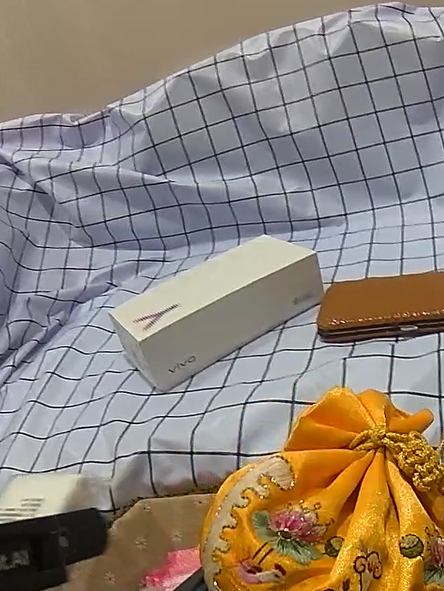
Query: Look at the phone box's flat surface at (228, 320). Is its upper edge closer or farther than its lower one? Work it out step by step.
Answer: Normal (right, down, forward): x=0.45, y=0.24, z=-0.86
Result: closer
